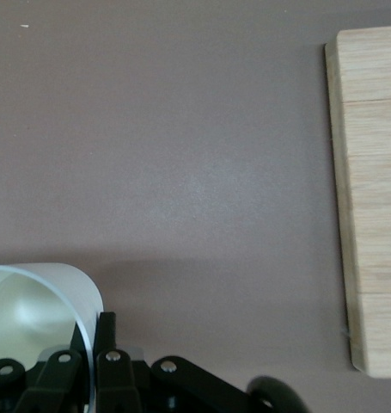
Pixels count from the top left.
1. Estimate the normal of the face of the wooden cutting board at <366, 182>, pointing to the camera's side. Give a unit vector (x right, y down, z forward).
[0.15, -0.07, -0.99]
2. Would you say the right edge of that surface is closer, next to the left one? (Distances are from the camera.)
No
